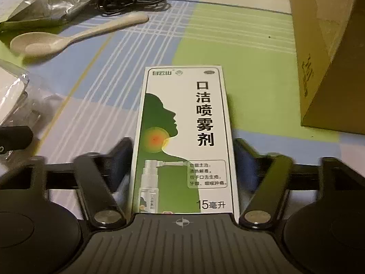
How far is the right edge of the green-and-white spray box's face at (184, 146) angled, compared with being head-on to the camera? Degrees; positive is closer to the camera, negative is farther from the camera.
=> 0
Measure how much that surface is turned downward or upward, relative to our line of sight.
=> 30 degrees up
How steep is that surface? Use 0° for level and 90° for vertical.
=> 2 degrees
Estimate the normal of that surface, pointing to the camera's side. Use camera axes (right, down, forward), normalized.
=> x=-0.01, y=-0.53, z=-0.85
